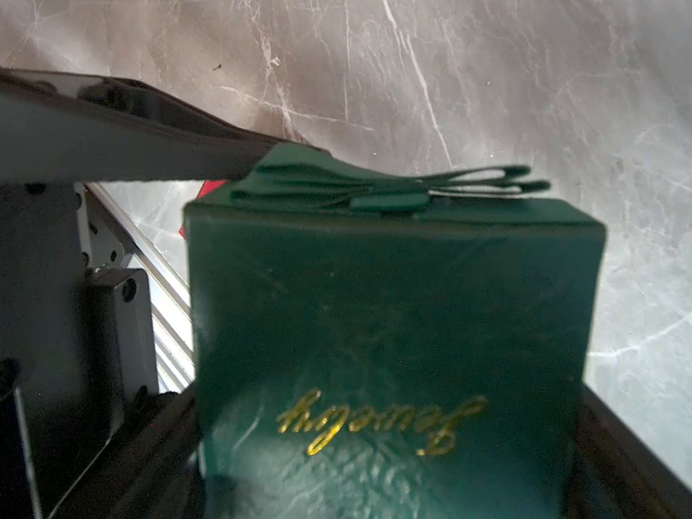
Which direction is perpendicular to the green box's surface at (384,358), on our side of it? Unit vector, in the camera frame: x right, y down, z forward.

x=-0.13, y=0.35, z=-0.93

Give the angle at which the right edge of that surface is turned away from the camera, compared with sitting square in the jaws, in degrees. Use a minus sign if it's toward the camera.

-1

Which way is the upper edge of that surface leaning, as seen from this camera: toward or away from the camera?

toward the camera

